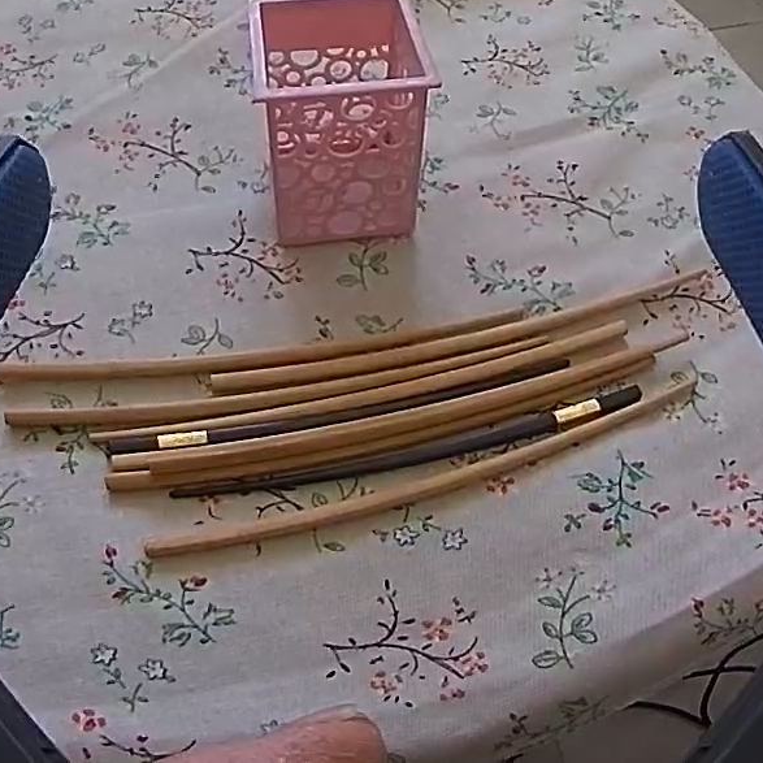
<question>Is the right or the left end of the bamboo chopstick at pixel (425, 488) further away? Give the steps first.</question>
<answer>Ends: left (142, 548); right (695, 383)
Axis, right to left (right, down, forward): x=-0.95, y=0.26, z=-0.18
Result: The right end.</answer>
